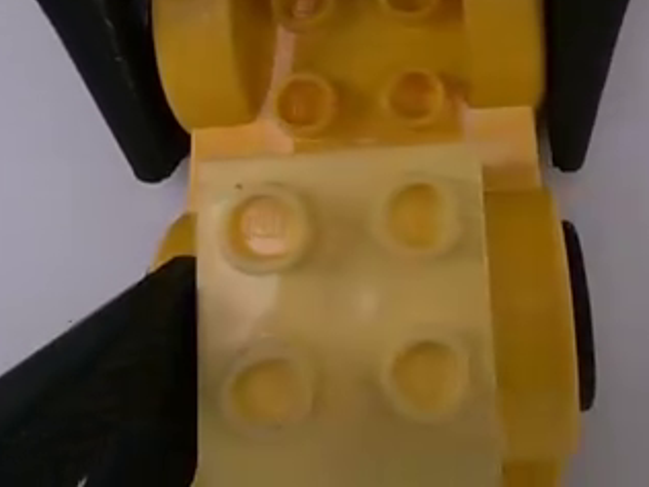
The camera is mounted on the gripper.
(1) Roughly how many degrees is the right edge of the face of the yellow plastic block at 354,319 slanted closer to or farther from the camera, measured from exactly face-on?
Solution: closer to the camera by 5°
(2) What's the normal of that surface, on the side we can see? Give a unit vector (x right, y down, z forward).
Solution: x=-0.13, y=0.01, z=-0.99
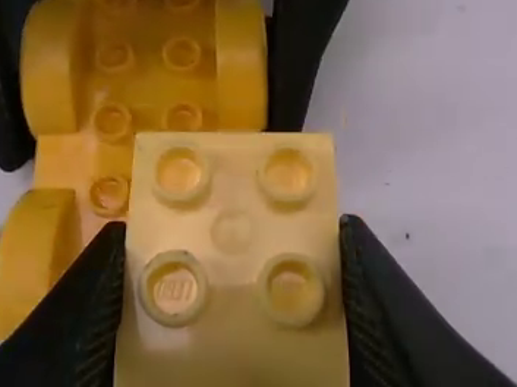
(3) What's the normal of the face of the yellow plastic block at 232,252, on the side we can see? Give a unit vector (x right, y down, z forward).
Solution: x=0.04, y=-0.20, z=-0.98
